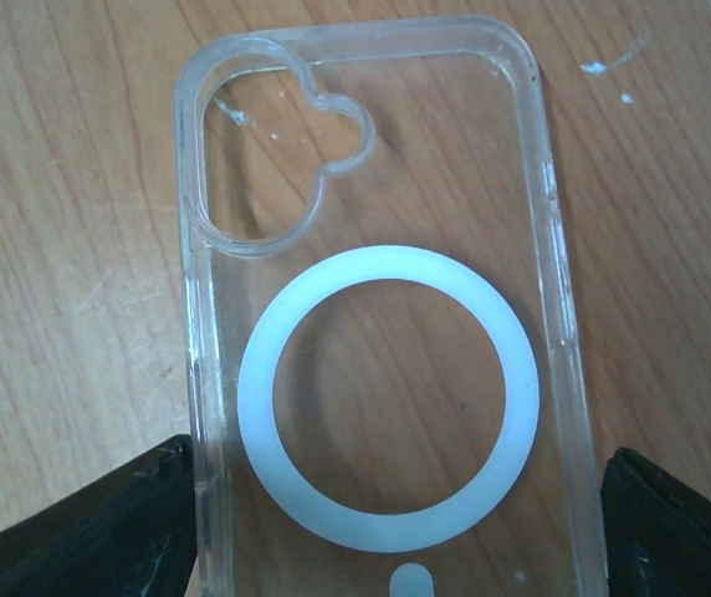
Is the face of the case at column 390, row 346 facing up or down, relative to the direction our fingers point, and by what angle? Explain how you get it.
Normal (right, down, forward): [-0.09, -0.09, -0.99]
Fingers: [0.09, -0.47, 0.88]
Result: Up by 33°
